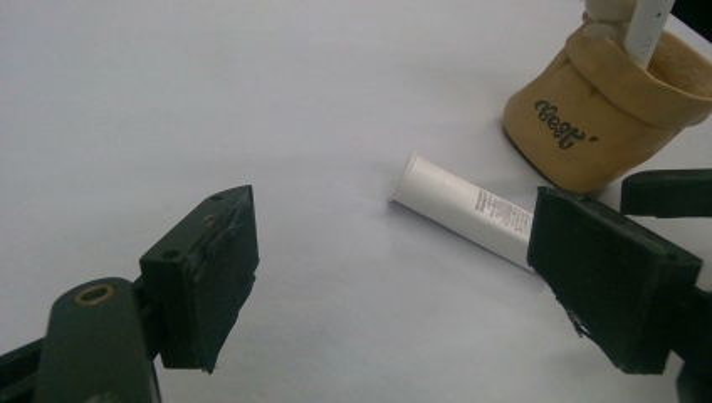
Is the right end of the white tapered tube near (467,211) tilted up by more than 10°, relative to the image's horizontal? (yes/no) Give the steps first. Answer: Ends: right (543,250); left (400,175)
Result: no
